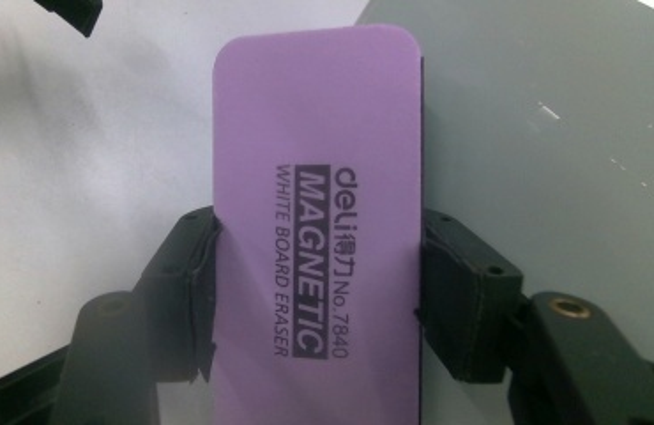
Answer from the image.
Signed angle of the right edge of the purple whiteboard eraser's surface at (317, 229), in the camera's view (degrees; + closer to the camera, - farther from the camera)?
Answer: 7
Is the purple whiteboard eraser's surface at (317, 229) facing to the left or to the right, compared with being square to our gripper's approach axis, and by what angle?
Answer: 14° to the left
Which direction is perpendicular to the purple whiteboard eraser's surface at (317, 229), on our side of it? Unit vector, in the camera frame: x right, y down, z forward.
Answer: [-0.09, -0.03, -1.00]
